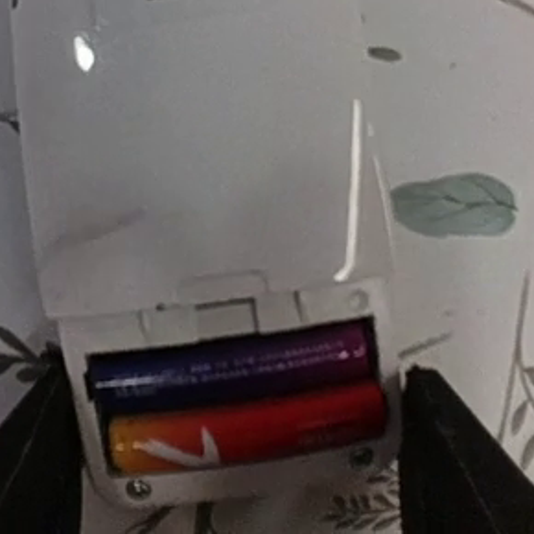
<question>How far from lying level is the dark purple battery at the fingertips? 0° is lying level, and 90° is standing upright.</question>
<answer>0°</answer>
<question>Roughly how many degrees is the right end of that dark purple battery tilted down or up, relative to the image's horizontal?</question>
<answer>9° up</answer>
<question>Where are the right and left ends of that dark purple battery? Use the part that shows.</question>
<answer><374, 344> and <88, 390></answer>
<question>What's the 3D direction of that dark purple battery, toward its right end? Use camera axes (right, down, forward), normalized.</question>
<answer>(0.98, -0.17, 0.07)</answer>
